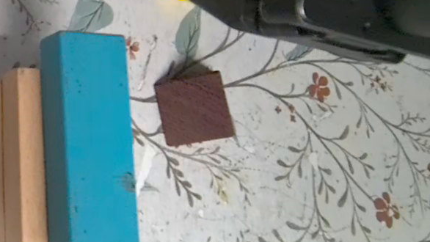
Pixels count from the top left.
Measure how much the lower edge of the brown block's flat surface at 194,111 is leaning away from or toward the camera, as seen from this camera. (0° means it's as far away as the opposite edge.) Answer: Away from the camera by 3°.
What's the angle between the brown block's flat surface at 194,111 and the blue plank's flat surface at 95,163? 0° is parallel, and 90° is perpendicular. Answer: 46°.
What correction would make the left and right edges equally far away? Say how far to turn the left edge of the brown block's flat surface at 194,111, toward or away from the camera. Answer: Turn it away from the camera by 1°.
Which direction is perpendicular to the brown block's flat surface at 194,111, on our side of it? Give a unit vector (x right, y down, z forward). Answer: [0.04, 0.07, -1.00]
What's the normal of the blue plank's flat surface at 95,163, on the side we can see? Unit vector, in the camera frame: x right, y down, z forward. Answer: [0.73, -0.11, -0.68]
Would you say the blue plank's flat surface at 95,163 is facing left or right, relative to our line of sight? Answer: Right.
